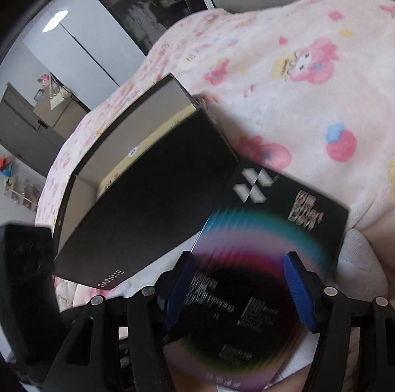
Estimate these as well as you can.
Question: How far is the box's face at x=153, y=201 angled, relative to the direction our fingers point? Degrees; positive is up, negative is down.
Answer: -35

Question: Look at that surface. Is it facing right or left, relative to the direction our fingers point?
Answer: right

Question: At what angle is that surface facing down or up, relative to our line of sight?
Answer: 44 deg down

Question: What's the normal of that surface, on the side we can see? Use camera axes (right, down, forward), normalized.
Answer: [0.25, 0.67, -0.70]

